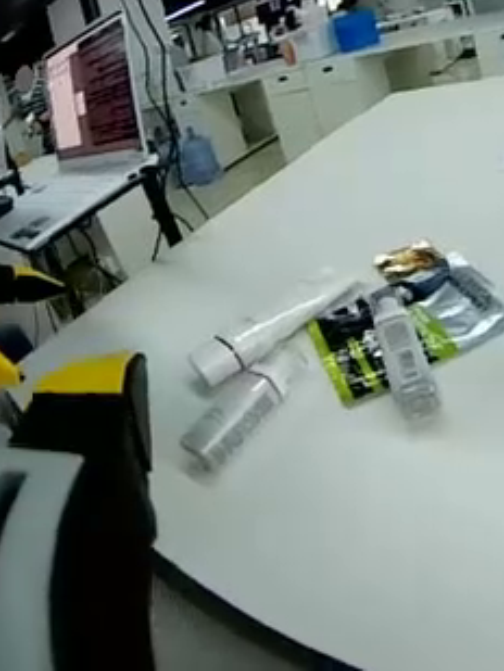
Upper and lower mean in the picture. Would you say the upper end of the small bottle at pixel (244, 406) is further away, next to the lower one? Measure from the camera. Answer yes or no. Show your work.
Ends: upper (293, 351); lower (193, 460)
Axis, lower to upper (right, down, forward): x=0.62, y=-0.64, z=0.46
Result: Yes
